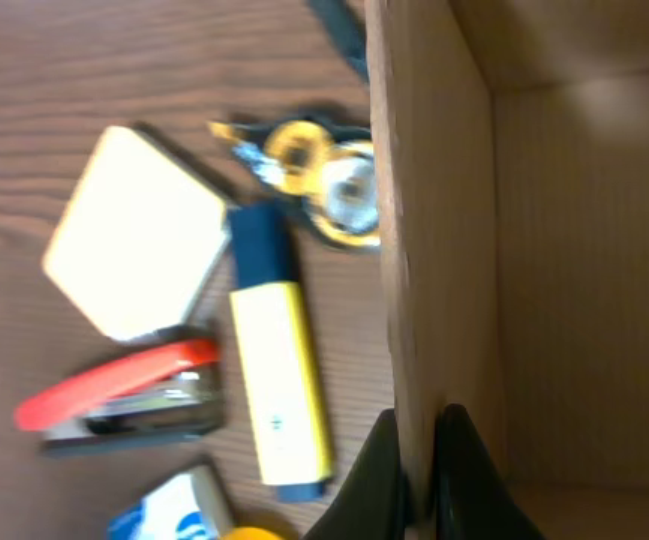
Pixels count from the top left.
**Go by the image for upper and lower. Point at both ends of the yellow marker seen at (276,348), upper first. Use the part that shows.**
(255,203) and (298,503)

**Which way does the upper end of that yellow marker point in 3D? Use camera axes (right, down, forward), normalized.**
[-0.15, -0.98, 0.13]

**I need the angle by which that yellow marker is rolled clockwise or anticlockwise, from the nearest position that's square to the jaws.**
12 degrees anticlockwise

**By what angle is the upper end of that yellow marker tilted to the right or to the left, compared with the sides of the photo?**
8 degrees to the left

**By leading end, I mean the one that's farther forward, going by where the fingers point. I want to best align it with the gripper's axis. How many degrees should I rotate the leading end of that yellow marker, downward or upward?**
Turn it 59 degrees downward

